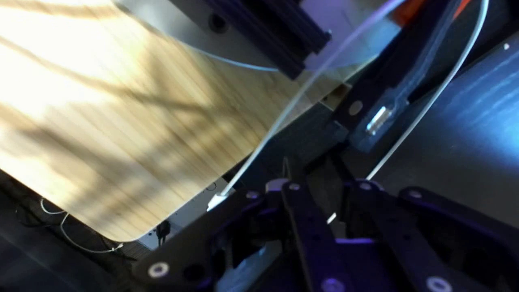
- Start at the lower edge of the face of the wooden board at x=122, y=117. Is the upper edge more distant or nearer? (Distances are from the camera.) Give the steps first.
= Normal (right, down, forward): [0.17, 0.43, -0.89]
Result: Nearer
